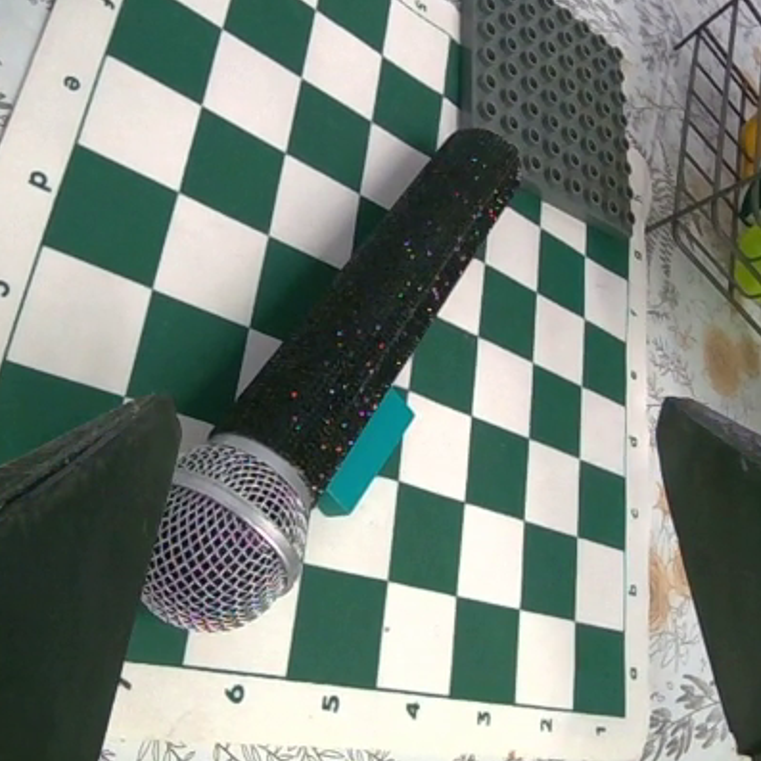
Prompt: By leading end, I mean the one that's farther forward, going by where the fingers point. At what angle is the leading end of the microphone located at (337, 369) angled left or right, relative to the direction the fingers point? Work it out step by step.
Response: Ends: upper (494, 133); lower (167, 623)
Axis, lower to upper (right, down, forward): (0.41, -0.68, 0.60)
Fingers: (0.03, -0.82, 0.58)
Result: Right by 22 deg

